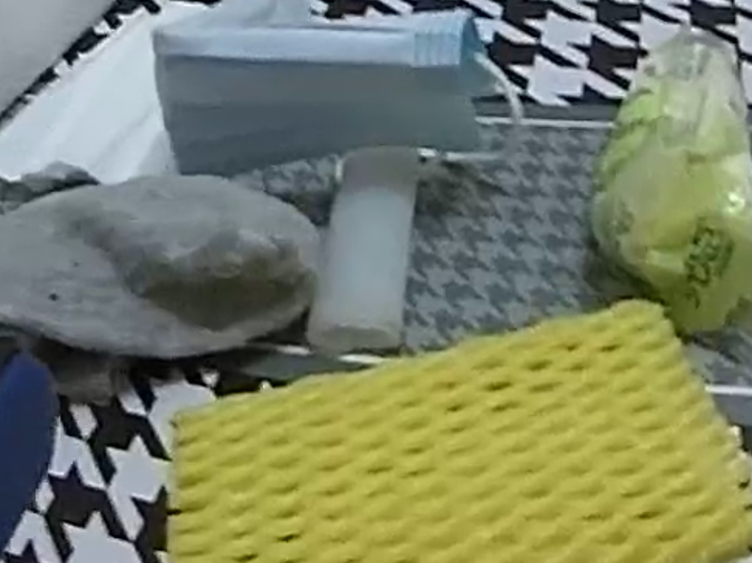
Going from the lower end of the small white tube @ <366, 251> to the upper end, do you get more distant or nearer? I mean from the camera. more distant
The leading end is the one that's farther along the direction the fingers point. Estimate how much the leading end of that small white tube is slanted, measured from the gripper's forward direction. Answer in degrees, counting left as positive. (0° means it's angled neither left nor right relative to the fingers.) -3
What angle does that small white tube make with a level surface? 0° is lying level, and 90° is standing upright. 4°
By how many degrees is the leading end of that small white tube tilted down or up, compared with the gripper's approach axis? 21° up
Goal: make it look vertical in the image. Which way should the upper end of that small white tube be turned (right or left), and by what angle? turn it 9° left
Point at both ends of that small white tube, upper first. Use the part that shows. <384, 146> and <350, 357>
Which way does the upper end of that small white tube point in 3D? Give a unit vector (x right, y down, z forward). [0.11, -0.74, 0.67]
